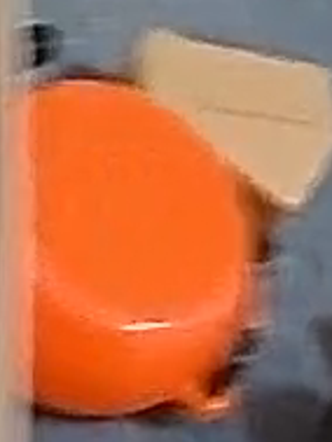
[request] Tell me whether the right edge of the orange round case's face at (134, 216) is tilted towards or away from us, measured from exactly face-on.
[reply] away from us
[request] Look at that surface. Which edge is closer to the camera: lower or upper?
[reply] the lower edge
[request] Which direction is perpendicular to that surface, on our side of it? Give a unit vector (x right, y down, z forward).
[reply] [0.44, -0.51, -0.74]
